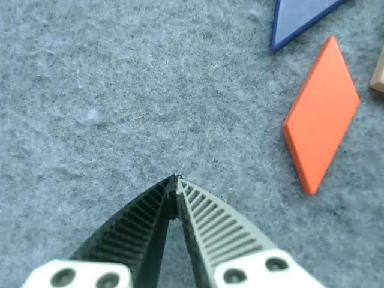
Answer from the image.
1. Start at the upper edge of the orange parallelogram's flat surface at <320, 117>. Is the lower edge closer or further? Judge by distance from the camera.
closer
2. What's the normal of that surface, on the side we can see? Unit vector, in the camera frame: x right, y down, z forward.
(-0.05, -0.08, -1.00)
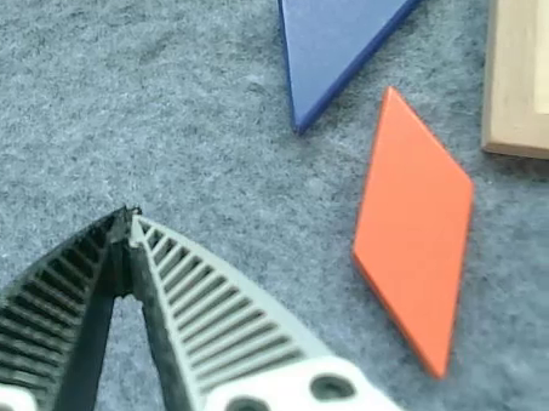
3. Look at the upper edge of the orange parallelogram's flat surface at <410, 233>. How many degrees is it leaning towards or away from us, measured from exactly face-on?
away by 10 deg
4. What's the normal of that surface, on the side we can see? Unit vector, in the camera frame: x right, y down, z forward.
(-0.07, -0.22, -0.97)
